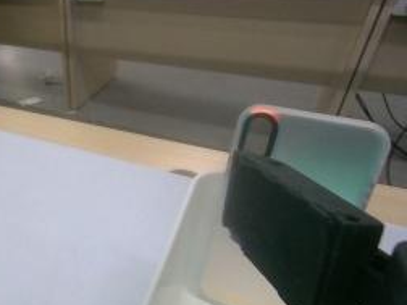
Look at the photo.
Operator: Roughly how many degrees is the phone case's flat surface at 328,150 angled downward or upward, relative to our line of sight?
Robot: 19 degrees down
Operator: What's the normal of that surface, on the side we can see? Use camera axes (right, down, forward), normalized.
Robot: x=-0.17, y=0.34, z=-0.93
